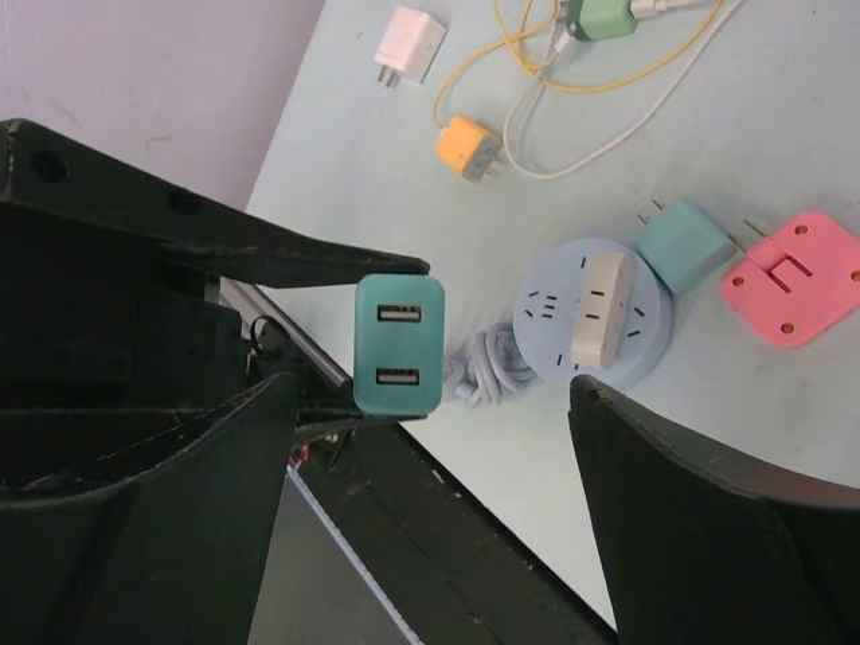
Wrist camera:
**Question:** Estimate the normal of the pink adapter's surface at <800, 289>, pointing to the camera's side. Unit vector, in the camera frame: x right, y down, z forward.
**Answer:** x=-0.68, y=-0.15, z=-0.72

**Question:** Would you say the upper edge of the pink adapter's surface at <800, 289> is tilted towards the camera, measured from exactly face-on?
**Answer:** No.

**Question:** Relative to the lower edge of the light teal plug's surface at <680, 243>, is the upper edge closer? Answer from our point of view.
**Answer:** No.

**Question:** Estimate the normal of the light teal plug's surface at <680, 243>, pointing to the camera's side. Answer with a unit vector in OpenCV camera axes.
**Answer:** x=-0.67, y=-0.15, z=-0.73

